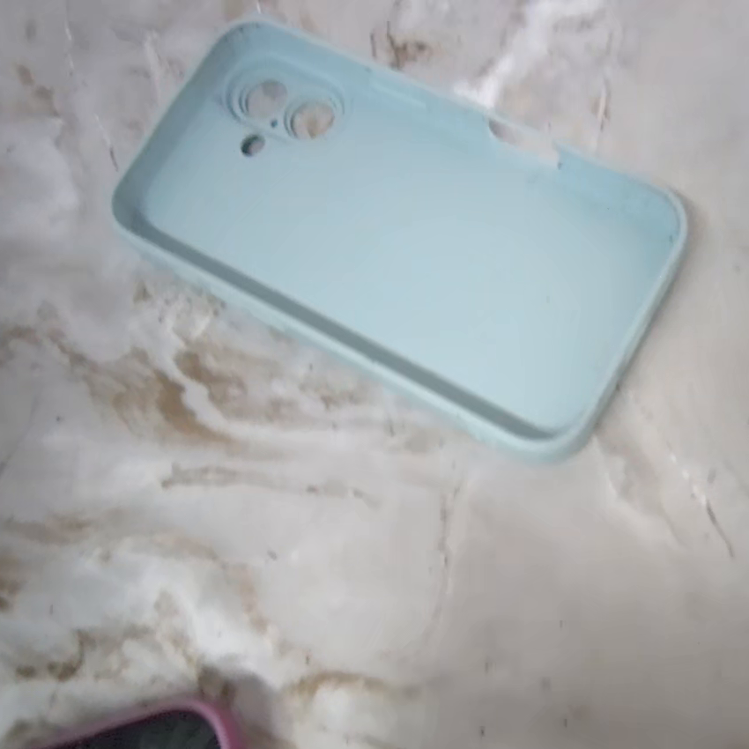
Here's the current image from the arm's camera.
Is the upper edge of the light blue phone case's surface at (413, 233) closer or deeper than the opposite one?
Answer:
Deeper.
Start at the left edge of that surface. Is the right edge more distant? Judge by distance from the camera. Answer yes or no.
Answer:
No.
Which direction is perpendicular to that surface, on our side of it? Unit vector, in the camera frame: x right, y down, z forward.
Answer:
(-0.30, -0.48, -0.83)
